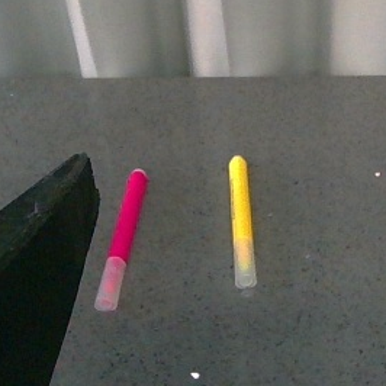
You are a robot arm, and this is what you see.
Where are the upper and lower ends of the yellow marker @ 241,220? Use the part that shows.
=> 237,155 and 246,288
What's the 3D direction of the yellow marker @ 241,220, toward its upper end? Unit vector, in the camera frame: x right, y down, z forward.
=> [0.01, -0.73, 0.68]
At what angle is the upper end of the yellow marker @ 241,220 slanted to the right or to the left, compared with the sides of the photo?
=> 4 deg left
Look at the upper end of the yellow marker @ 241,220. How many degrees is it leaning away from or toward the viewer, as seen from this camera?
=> 41 deg away
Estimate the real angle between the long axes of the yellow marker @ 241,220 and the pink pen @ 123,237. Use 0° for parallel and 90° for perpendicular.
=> 5 deg
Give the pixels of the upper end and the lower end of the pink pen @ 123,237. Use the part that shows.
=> 141,169 and 103,311
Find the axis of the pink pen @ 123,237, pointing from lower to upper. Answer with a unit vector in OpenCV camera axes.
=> [0.10, -0.72, 0.69]
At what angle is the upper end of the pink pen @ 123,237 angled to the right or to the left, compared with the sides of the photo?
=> 15 deg right
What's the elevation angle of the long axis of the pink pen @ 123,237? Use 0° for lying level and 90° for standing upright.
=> 3 deg
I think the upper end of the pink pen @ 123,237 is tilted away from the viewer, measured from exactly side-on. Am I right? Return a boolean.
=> true
